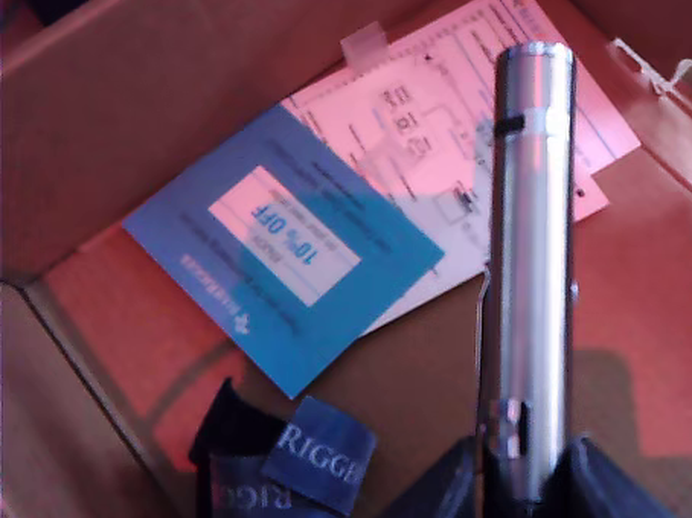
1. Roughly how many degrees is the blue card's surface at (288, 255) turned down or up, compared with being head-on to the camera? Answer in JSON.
{"direction": "up", "degrees": 23}
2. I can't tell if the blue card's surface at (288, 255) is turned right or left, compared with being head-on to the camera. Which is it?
Left.
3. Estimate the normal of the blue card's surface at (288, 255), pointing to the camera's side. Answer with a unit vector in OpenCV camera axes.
[-0.20, -0.37, -0.91]
